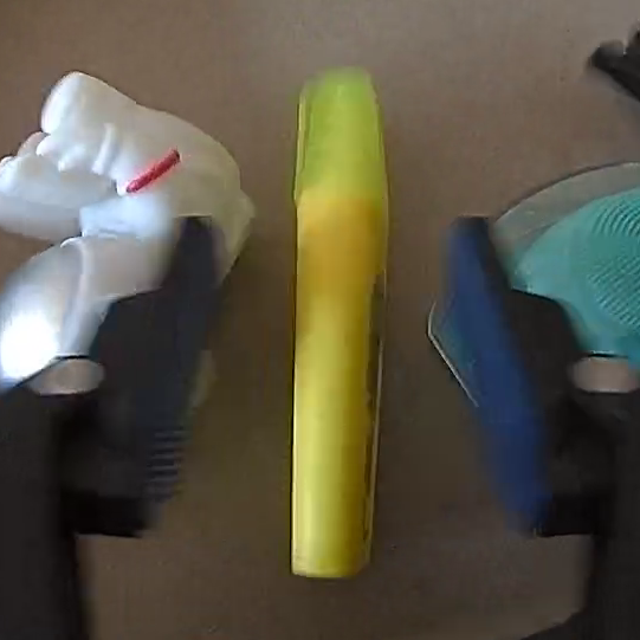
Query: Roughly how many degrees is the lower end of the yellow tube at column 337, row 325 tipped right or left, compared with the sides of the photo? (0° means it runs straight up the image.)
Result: 2° left
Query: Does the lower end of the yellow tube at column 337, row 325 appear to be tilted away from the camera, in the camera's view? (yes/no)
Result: No
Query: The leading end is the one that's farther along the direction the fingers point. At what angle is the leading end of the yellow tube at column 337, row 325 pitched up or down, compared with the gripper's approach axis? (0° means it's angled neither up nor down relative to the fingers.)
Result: 40° up
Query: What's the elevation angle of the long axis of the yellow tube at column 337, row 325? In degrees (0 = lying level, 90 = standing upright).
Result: 5°
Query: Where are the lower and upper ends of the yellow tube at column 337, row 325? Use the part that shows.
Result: column 330, row 579 and column 343, row 67
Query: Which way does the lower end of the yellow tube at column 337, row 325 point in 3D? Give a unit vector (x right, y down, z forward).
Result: (-0.03, 0.97, -0.24)
